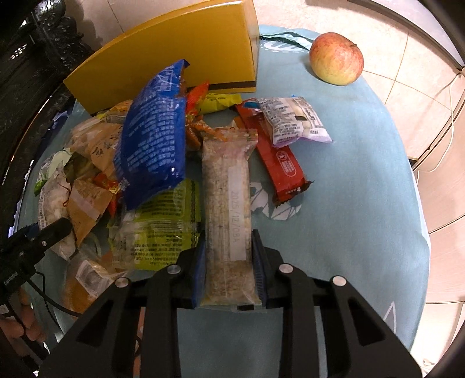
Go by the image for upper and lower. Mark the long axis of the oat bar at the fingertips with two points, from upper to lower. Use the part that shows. (226, 127) and (230, 306)
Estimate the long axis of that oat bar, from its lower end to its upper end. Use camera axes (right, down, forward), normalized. (-0.03, -0.94, 0.33)
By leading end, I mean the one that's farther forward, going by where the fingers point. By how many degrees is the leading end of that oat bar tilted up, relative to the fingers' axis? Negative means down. 56
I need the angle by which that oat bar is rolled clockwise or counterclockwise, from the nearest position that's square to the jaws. 2° counterclockwise
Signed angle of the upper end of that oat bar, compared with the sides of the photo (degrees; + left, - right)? 1
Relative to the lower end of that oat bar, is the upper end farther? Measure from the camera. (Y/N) Y
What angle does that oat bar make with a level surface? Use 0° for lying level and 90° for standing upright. 7°
